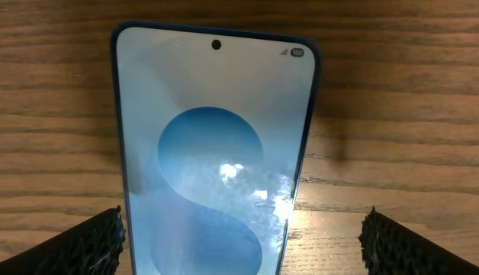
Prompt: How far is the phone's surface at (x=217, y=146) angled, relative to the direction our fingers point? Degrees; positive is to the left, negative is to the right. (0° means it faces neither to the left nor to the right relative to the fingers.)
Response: 0

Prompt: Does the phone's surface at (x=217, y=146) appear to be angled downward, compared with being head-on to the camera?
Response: Yep.

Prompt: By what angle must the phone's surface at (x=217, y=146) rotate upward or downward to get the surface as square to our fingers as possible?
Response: Turn it down by 5 degrees.

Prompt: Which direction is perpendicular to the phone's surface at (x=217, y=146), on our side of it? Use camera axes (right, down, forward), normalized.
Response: [-0.04, 0.36, -0.93]

